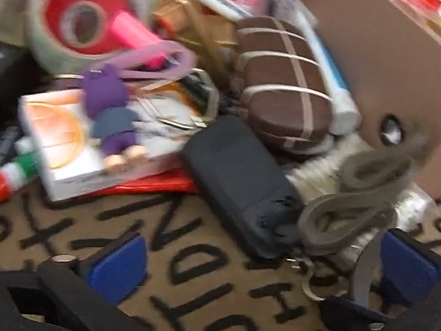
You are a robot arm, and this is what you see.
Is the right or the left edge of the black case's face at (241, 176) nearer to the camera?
the left edge
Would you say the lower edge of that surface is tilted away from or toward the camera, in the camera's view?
toward the camera
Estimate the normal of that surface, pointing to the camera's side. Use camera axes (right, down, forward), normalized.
x=0.27, y=-0.43, z=-0.86
